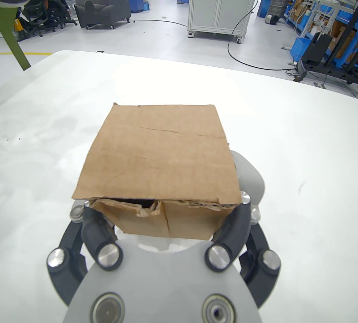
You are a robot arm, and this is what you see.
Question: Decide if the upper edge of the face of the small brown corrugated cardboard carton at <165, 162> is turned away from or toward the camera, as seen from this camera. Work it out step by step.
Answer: Normal (right, down, forward): (0.04, -0.53, -0.84)
Result: away from the camera

